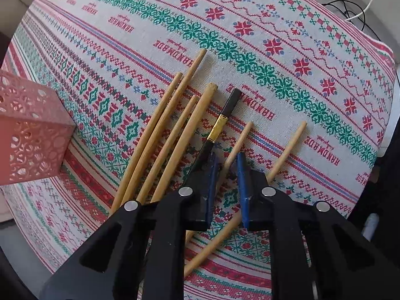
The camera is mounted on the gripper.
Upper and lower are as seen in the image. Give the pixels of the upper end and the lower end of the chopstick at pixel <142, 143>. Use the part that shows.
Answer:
<181, 72> and <112, 216>
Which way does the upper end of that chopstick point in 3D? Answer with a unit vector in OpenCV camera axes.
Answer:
[0.48, -0.87, -0.14]
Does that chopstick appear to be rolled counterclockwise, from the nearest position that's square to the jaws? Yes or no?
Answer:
No
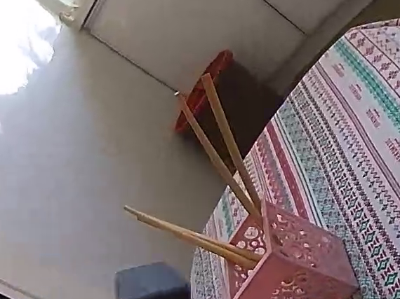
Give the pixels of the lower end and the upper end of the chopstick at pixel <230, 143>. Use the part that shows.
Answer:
<261, 212> and <204, 73>
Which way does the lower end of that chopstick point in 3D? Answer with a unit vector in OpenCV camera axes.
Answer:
[0.44, 0.89, 0.10]
